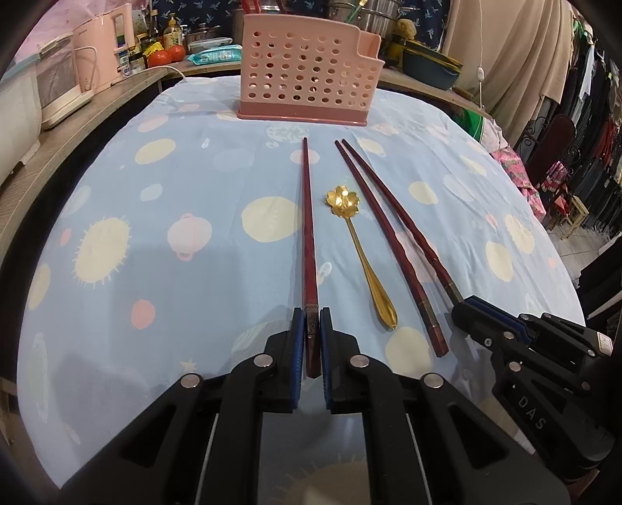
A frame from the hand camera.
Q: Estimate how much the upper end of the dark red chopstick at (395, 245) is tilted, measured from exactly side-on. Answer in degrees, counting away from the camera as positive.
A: 34
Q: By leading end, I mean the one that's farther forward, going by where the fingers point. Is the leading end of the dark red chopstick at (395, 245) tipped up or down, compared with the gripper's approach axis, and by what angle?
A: 42 degrees up
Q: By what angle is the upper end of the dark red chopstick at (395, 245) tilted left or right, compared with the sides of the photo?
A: 27 degrees left
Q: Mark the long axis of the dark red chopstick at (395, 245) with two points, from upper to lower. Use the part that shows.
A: (335, 140) and (443, 355)
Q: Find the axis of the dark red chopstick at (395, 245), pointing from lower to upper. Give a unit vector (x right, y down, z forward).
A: [-0.24, -0.82, 0.53]
